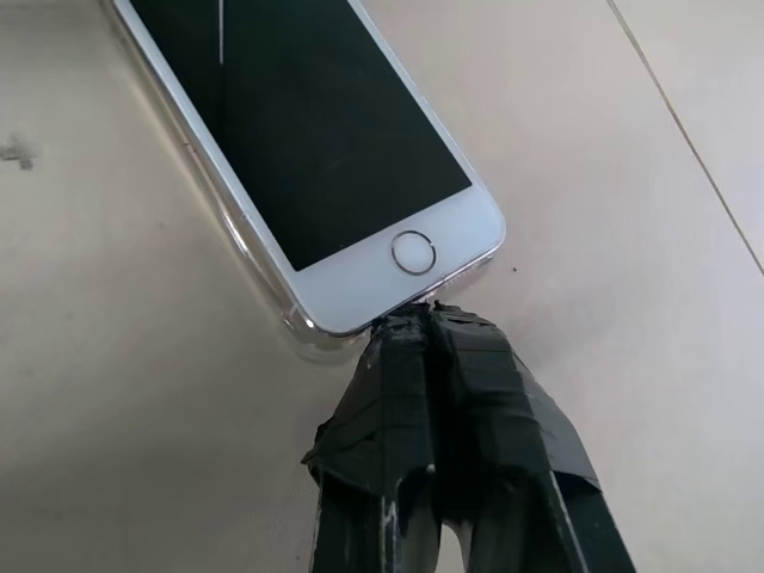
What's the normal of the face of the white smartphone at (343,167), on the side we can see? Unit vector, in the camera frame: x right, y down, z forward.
[0.35, -0.27, -0.90]
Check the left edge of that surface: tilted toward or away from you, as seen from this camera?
toward me
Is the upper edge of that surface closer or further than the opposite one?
further
